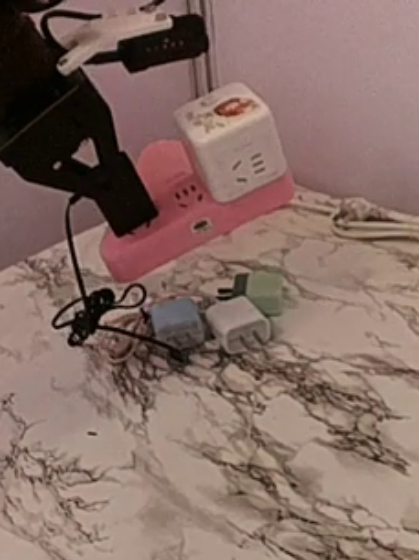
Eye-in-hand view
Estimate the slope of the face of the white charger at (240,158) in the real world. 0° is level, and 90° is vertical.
81°

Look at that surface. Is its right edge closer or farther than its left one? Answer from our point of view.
Farther

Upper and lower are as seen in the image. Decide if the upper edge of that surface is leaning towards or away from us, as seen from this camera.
Towards

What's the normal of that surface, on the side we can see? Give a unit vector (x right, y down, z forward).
(0.35, 0.55, -0.76)

